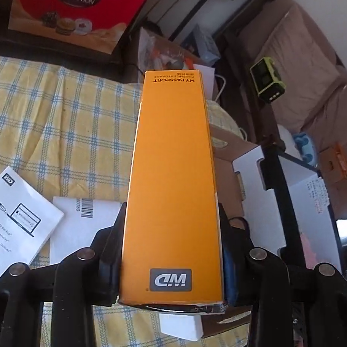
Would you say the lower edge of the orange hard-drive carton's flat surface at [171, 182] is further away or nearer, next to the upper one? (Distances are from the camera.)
Nearer.
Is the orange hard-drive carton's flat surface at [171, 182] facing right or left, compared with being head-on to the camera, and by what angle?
1° left.
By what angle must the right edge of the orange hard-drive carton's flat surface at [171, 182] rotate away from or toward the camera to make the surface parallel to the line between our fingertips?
Turn it 1° away from the camera.
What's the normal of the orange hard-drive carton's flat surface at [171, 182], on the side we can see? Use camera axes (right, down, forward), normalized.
x=0.00, y=-0.60, z=-0.80
